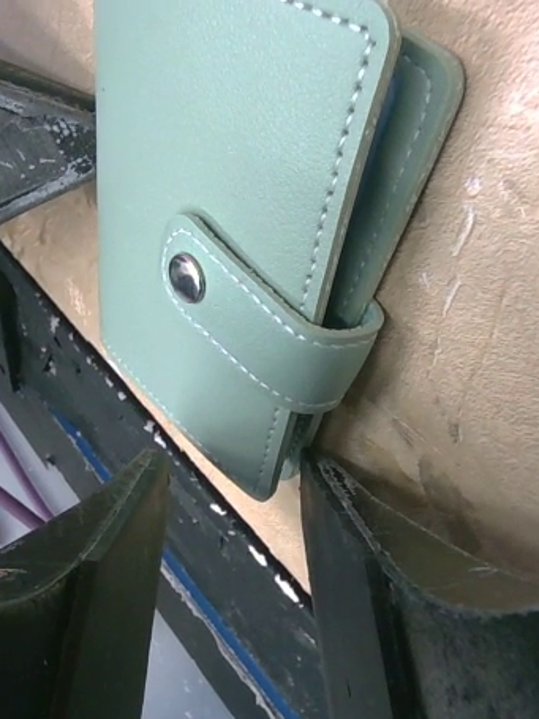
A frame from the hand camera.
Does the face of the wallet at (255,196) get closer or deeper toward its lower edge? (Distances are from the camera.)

Deeper.

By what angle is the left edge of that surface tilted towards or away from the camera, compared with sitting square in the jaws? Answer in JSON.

{"direction": "away", "degrees": 48}

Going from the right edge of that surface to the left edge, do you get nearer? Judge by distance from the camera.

Nope.

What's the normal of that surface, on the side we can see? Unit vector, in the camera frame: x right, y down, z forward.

(-0.72, 0.36, -0.59)

